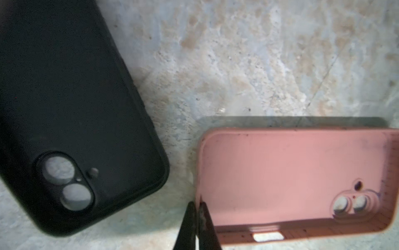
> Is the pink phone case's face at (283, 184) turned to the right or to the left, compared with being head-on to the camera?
Right.
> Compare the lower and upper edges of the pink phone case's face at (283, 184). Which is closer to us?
Upper.
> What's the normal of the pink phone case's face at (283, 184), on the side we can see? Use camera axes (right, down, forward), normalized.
x=0.12, y=0.12, z=-0.98
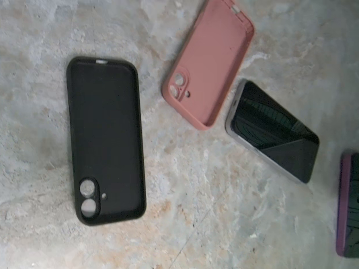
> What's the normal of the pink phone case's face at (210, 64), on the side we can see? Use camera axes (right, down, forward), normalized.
x=0.66, y=-0.18, z=-0.73
